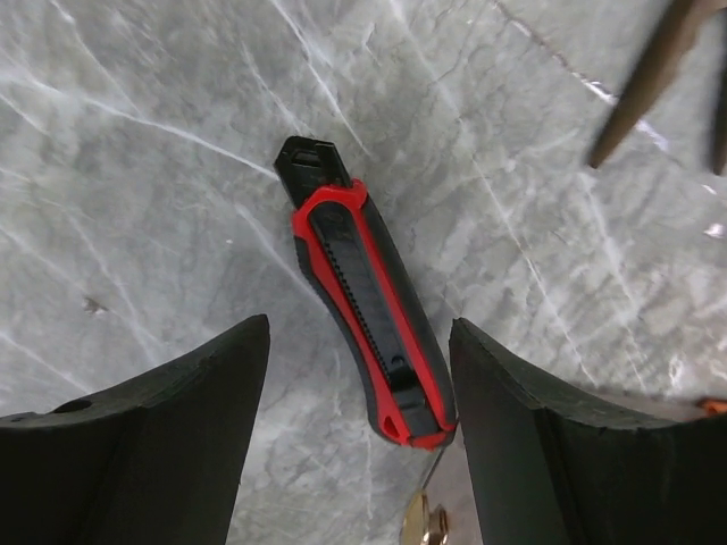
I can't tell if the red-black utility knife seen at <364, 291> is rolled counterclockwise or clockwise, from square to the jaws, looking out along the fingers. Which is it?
counterclockwise

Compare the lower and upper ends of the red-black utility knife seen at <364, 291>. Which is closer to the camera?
the upper end

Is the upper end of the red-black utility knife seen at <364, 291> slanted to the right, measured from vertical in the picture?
no

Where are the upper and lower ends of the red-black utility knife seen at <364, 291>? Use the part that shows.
<293, 135> and <437, 450>

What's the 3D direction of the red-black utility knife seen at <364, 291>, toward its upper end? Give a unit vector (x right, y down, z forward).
(-0.35, -0.79, -0.51)

